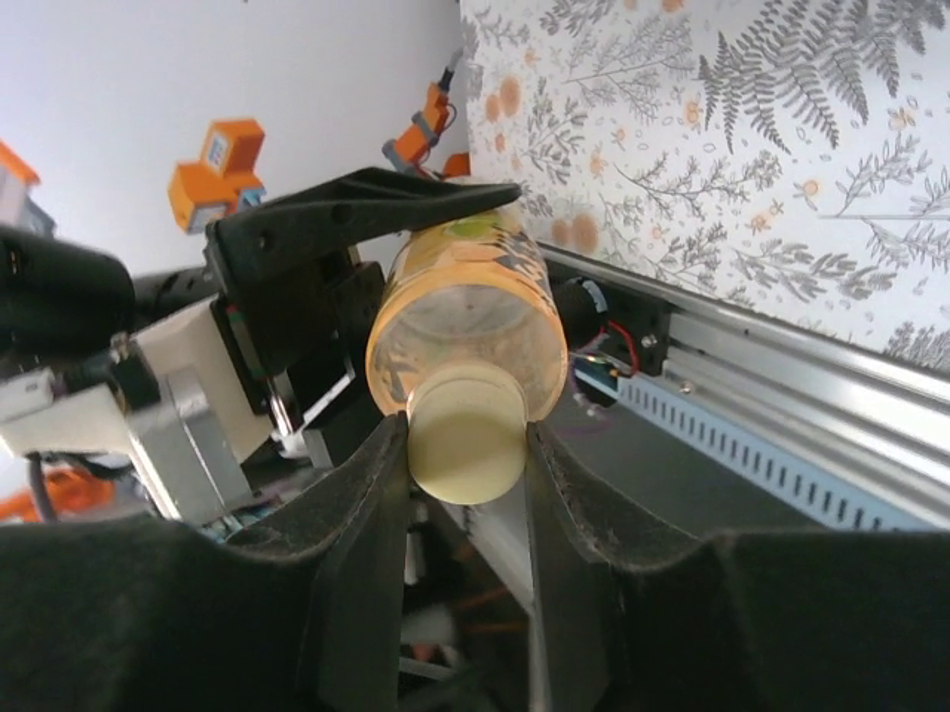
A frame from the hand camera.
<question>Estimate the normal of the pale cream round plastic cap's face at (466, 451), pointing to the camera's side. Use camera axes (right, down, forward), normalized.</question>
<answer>(0.03, 0.28, -0.96)</answer>
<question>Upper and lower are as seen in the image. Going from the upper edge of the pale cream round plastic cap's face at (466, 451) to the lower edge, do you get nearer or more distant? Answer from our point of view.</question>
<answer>more distant</answer>
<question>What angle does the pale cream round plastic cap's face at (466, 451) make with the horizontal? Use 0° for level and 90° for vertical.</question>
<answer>64 degrees</answer>
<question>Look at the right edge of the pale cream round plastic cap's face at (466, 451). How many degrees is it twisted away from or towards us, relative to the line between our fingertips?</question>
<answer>away by 2 degrees</answer>
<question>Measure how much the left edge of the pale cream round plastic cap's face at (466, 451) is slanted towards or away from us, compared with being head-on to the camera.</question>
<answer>towards by 1 degree</answer>
